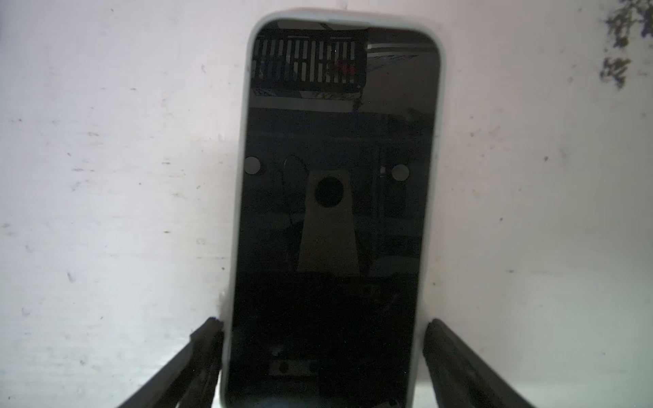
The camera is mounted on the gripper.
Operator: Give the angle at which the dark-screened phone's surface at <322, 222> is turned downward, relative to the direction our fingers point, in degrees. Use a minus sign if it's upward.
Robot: -26
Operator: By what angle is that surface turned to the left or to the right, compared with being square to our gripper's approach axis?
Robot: 1 deg left
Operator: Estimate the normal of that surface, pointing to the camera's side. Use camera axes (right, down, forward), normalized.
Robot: (0.01, 0.03, -1.00)
